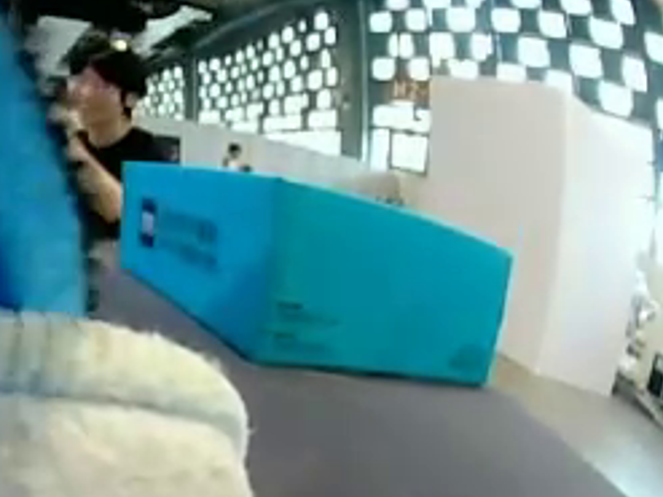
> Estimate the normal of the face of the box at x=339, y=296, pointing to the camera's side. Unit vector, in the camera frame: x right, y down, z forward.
[0.57, 0.19, -0.80]
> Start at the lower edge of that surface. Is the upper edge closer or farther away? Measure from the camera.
Closer.
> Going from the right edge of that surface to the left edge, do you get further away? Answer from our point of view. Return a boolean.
False
